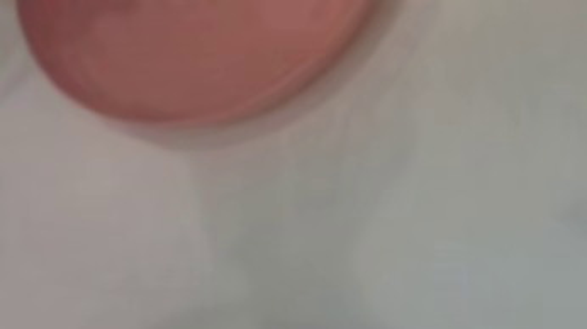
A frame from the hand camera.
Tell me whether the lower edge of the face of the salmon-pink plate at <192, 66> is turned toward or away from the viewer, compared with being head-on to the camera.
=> toward
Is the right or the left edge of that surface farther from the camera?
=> left
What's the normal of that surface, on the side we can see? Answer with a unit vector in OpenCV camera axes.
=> x=-0.43, y=-0.44, z=-0.79
